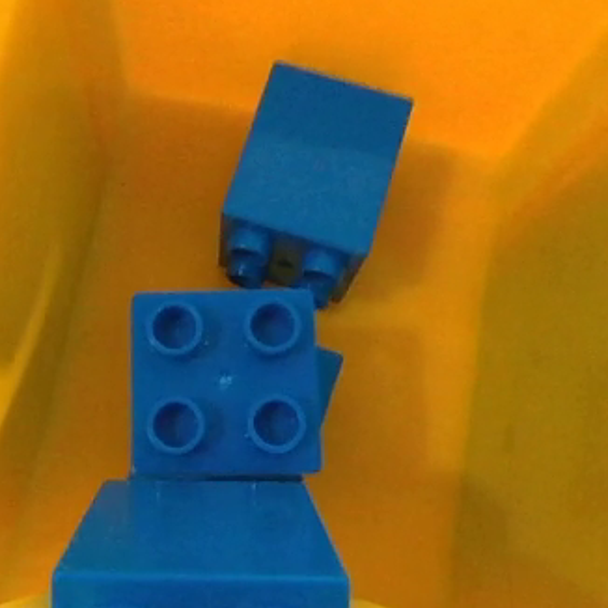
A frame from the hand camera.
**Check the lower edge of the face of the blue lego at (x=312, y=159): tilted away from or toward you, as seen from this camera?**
toward me

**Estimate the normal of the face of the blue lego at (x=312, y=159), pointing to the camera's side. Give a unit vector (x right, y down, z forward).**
[0.13, -0.29, -0.95]

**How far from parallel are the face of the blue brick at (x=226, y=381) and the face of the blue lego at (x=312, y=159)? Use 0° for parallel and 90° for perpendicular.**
2 degrees

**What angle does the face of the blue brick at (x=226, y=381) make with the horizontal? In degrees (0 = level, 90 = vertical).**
3 degrees

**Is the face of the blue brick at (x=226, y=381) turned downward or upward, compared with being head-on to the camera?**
upward

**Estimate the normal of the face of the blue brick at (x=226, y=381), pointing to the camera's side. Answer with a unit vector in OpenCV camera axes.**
[0.15, -0.27, -0.95]

